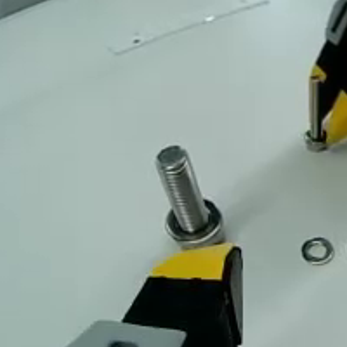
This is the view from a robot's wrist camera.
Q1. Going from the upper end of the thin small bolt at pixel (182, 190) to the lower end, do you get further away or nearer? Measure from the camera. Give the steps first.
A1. Ends: lower (199, 232); upper (168, 147)
Axis, upper to lower (right, down, forward): (0.27, 0.76, 0.59)
Result: Further away.

